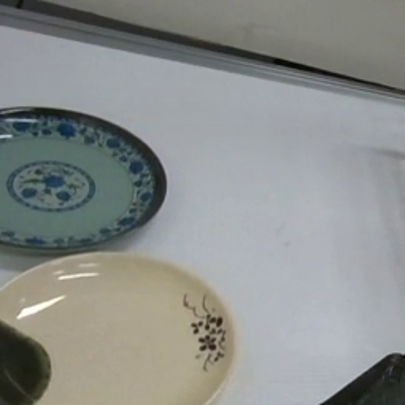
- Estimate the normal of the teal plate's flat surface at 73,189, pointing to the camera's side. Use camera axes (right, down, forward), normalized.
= x=0.08, y=-0.69, z=-0.72
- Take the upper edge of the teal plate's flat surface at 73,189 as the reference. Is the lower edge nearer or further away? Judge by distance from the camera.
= nearer
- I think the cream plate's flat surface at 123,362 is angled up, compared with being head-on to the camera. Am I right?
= yes
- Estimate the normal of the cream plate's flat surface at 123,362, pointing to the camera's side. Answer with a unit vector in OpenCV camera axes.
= x=0.09, y=-0.70, z=-0.71
